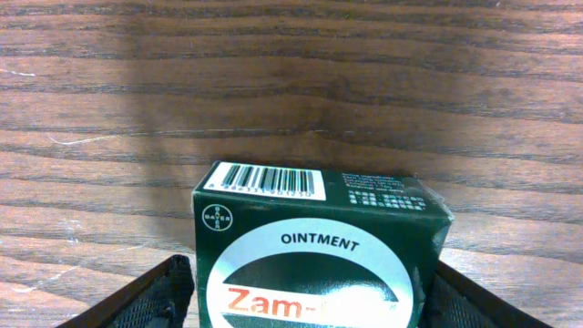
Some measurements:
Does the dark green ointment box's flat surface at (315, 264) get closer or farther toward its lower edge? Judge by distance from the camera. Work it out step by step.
Normal (right, down, forward): x=-0.04, y=0.25, z=-0.97
Result: farther
